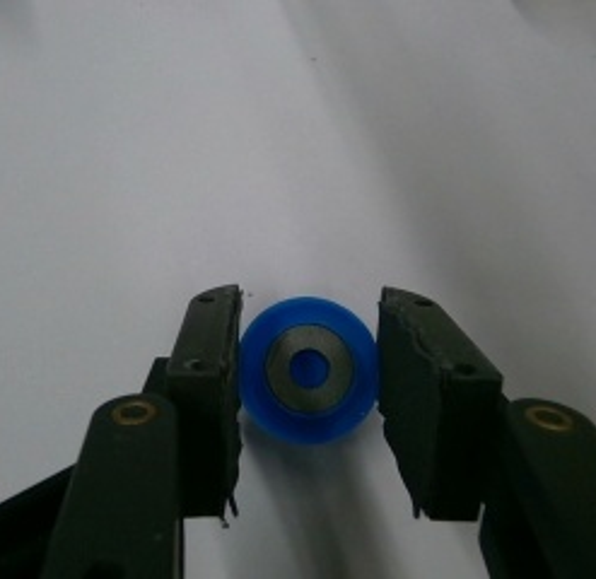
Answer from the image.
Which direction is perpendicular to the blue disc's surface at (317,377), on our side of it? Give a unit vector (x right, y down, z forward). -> x=0.10, y=-0.14, z=-0.99
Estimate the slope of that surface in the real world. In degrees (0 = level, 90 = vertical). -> 12 deg
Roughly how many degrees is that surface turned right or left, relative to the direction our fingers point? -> right by 1 deg
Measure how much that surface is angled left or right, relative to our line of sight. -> right by 8 deg
